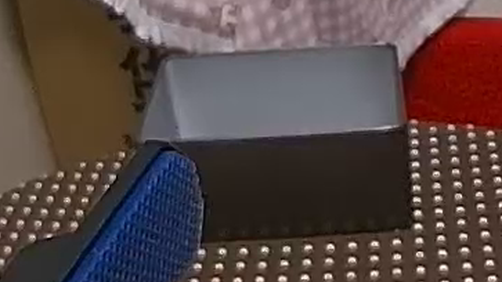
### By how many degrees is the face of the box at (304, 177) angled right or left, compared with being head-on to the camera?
1° left

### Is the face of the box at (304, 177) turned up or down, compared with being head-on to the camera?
Down

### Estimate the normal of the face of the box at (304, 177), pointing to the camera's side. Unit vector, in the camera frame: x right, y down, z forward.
x=-0.08, y=0.56, z=-0.82

